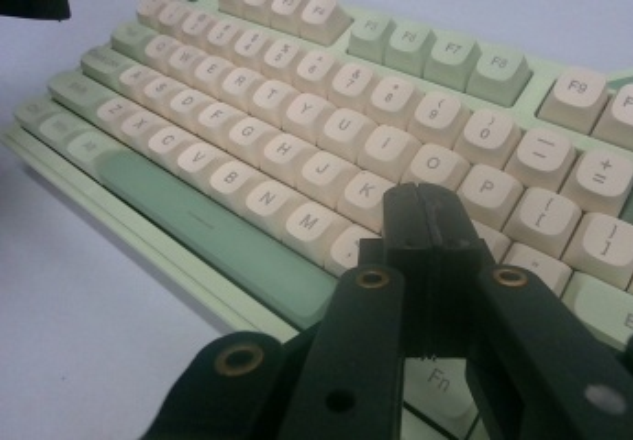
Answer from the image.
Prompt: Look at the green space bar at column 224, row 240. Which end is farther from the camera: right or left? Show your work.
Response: Ends: right column 324, row 311; left column 105, row 157
Axis, left to right (right, down, forward): (0.74, 0.44, -0.51)
Result: The left end

